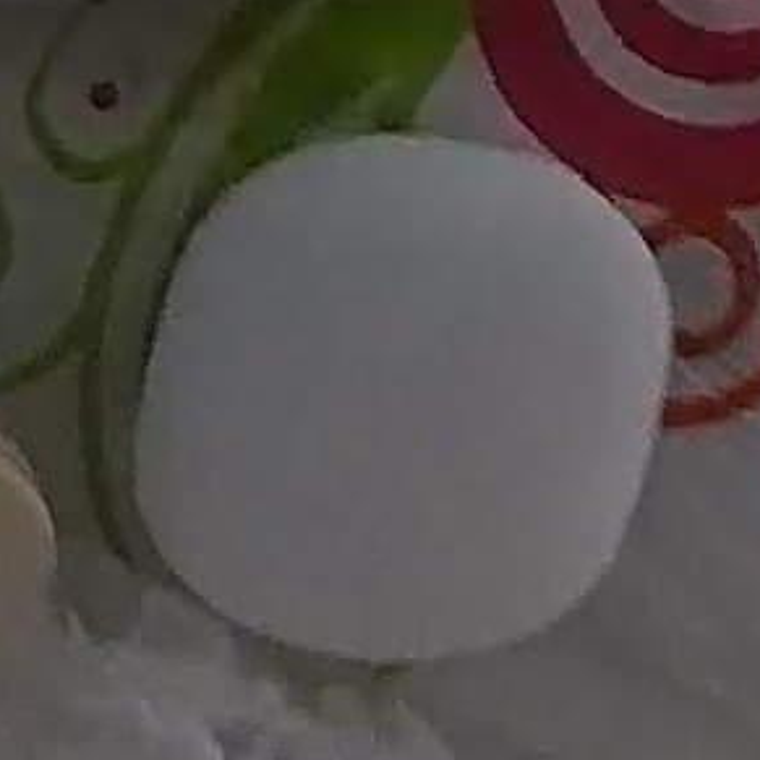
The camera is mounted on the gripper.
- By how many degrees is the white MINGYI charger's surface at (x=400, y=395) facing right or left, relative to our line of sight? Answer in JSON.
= {"direction": "right", "degrees": 3}
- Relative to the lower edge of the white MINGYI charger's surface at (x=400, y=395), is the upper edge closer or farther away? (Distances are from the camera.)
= closer
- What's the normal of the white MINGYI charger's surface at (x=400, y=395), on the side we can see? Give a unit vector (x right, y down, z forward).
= x=0.04, y=0.26, z=-0.96
